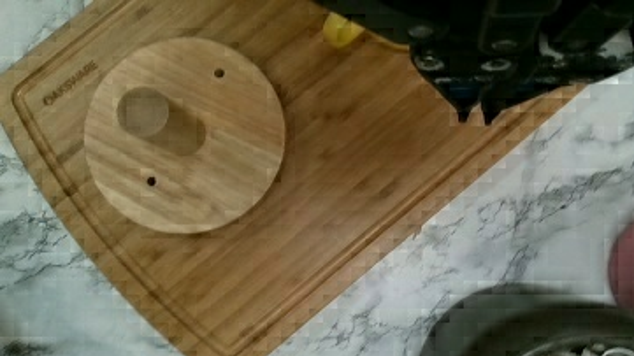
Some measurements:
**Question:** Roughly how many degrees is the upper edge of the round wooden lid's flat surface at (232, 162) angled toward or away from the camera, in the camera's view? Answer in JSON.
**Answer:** {"direction": "away", "degrees": 8}

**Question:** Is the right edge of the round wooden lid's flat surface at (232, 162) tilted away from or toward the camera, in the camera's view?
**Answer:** toward

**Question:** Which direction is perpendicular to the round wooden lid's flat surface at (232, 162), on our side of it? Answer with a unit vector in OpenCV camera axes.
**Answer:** (-0.12, -0.11, -0.99)

